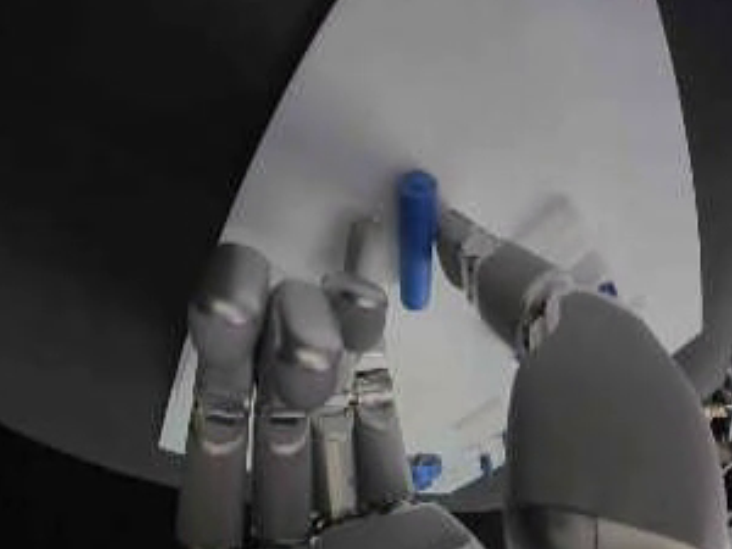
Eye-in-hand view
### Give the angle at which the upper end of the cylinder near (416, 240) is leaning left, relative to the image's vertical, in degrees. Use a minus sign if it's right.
-2

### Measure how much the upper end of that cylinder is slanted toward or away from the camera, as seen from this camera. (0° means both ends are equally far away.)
Toward the camera by 40 deg

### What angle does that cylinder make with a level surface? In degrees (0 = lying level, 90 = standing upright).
3 deg

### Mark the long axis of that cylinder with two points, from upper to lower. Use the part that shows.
(418, 169) and (414, 311)

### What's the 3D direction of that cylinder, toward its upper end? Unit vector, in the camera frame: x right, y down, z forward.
(-0.08, -0.73, -0.68)

